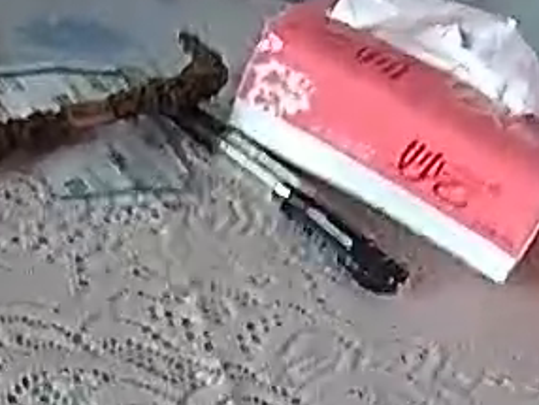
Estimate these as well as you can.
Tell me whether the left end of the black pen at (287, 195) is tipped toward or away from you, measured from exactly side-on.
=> away from me
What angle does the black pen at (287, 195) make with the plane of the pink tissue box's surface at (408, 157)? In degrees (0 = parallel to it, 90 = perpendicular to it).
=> 22 degrees
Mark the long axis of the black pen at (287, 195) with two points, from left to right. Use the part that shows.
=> (174, 103) and (396, 291)
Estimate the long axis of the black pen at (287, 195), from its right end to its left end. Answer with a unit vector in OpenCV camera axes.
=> x=-0.67, y=-0.59, z=0.45
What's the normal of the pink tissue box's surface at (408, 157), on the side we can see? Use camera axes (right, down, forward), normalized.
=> x=-0.34, y=0.36, z=-0.87
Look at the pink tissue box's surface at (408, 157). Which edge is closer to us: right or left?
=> the right edge
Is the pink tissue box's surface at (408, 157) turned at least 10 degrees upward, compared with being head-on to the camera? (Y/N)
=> N
